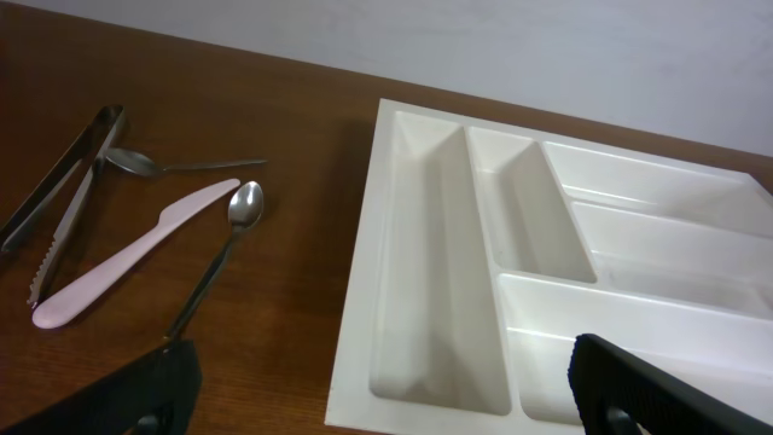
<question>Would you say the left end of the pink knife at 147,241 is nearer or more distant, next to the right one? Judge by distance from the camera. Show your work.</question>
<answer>Ends: left 39,327; right 231,172
Axis, right to left (right, down, forward): (-0.31, 0.57, -0.76)
Result: nearer</answer>
